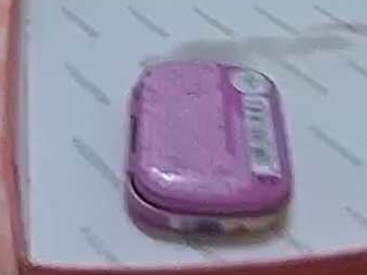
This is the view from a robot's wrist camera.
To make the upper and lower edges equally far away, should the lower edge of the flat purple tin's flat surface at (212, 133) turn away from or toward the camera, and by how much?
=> Turn it away from the camera by 41 deg.
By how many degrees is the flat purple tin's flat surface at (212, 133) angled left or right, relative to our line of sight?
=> Right by 9 deg.
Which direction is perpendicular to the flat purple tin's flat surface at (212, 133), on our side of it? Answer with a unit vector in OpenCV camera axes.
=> [0.10, -0.65, -0.76]
